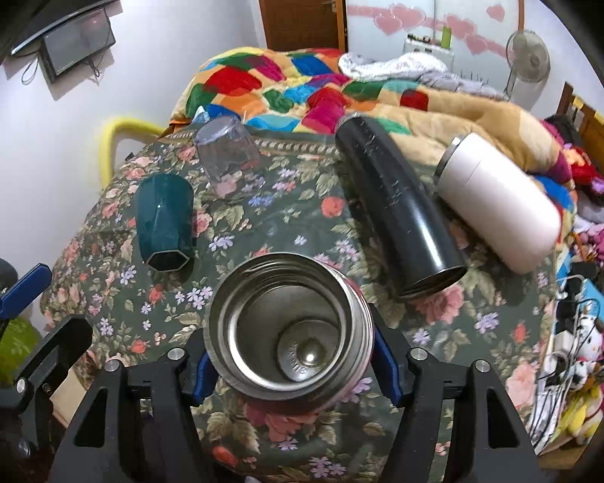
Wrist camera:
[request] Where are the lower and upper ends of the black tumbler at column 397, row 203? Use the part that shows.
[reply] column 433, row 293 and column 349, row 118
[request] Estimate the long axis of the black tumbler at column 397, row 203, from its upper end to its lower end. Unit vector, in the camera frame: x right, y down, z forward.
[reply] (0.14, 0.84, -0.52)
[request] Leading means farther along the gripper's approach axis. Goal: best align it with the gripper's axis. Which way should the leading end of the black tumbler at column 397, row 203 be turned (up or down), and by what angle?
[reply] Turn it down by 45°
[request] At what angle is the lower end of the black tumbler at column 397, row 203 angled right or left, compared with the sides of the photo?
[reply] Right by 26°
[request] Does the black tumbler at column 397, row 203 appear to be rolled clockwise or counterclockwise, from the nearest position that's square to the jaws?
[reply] Counterclockwise
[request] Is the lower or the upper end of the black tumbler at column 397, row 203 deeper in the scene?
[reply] Upper
